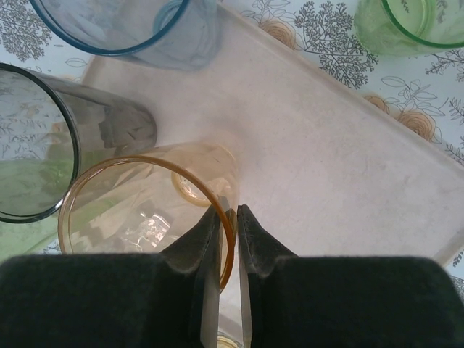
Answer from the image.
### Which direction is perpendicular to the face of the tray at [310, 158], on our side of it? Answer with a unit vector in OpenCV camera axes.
[-0.12, 0.21, -0.97]

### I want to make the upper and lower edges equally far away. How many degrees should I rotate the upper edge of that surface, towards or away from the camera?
turn it 9 degrees away from the camera

